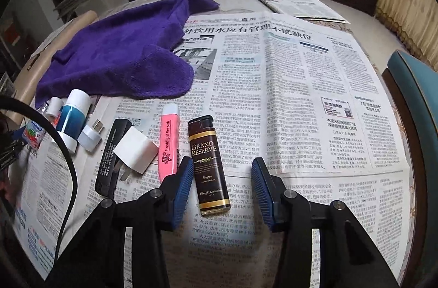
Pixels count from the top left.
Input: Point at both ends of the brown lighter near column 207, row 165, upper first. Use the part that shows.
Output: column 199, row 116 and column 216, row 214
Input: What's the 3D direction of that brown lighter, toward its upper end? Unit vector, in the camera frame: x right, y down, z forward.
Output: x=-0.18, y=-0.91, z=0.37
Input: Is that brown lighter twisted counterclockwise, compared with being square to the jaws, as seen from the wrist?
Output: yes
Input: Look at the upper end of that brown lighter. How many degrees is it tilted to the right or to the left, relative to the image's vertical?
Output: 10 degrees left
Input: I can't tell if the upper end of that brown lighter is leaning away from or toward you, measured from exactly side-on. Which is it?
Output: away
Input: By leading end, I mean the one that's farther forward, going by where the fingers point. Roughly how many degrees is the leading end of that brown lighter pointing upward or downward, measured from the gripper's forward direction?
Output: 45 degrees up
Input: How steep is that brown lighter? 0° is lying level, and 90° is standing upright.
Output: 1 degree
